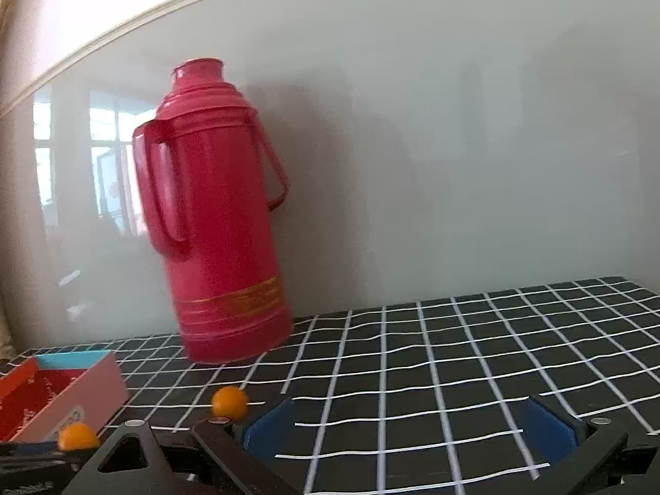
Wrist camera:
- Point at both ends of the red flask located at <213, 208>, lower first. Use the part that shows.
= <241, 358> and <204, 58>
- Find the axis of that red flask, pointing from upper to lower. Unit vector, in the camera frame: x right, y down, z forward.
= x=0.12, y=0.98, z=0.15
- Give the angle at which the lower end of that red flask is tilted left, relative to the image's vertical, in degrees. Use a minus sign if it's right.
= -7
